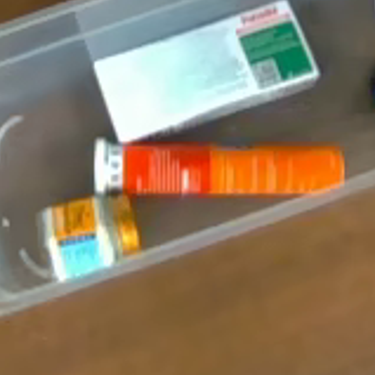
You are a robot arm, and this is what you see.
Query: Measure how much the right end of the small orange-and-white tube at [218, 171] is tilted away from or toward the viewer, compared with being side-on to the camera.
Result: 3 degrees away.
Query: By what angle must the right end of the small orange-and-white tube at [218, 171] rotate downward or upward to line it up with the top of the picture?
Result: 0 degrees.
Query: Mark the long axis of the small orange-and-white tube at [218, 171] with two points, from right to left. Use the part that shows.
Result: [343, 171] and [95, 171]
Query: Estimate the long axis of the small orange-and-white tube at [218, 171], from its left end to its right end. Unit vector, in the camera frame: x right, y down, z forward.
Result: [1.00, 0.00, 0.01]
